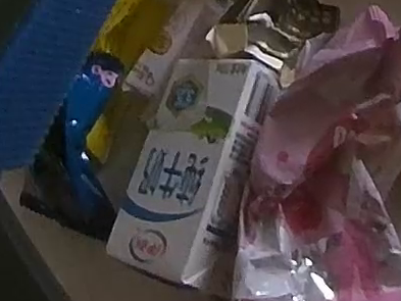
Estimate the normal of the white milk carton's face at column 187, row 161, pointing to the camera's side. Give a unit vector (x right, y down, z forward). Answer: x=-0.64, y=-0.37, z=-0.67
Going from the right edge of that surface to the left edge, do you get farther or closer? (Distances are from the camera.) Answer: Farther.
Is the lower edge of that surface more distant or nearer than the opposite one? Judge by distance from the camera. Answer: Nearer.
